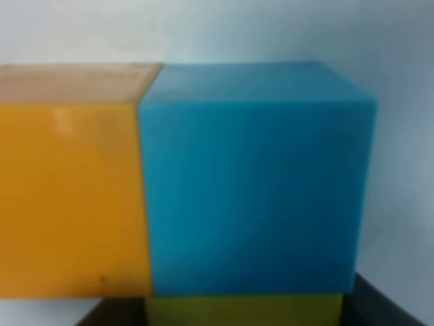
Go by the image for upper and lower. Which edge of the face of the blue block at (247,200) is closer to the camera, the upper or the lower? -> Upper
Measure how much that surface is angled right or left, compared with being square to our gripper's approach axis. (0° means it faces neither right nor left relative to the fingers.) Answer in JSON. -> {"direction": "right", "degrees": 3}
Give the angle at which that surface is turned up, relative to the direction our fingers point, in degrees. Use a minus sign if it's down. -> -1
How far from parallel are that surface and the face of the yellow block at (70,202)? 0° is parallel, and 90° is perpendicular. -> 3 degrees
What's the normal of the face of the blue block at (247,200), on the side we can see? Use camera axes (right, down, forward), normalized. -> [0.06, 0.38, -0.92]
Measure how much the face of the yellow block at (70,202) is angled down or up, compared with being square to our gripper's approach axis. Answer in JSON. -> {"direction": "down", "degrees": 1}
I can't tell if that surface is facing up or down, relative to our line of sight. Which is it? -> Down
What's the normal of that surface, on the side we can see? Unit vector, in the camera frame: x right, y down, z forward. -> [0.02, 0.39, -0.92]
